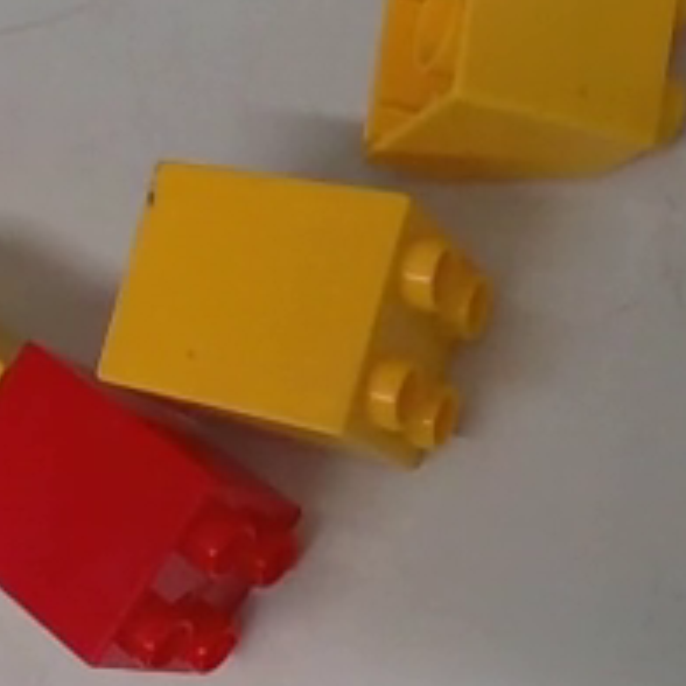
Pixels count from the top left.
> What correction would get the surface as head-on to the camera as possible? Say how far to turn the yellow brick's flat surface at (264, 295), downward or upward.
Turn it 16° down.
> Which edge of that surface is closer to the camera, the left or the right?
Right.
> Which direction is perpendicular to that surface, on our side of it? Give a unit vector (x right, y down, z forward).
x=-0.35, y=-0.23, z=-0.91
